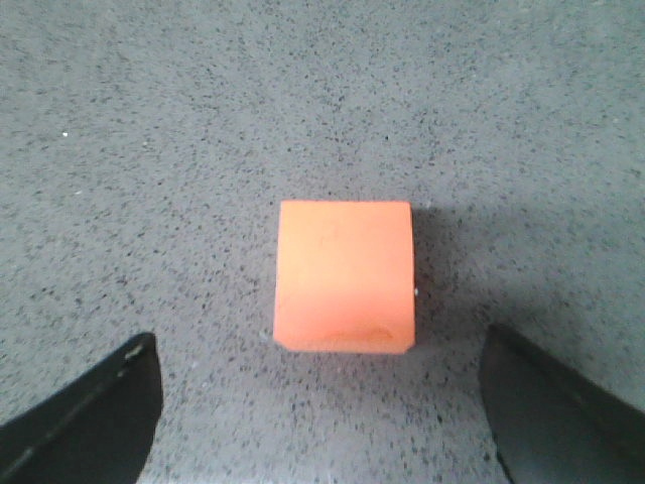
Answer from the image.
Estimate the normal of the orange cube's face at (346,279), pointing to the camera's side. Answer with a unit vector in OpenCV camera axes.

x=-0.04, y=-0.30, z=-0.95

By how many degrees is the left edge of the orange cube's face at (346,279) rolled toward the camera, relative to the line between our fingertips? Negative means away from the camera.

-1

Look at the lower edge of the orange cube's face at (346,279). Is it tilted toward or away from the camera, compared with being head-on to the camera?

toward

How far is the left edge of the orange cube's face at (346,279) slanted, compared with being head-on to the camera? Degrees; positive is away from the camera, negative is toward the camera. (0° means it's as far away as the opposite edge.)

0

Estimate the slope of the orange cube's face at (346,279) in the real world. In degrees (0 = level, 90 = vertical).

1 degree

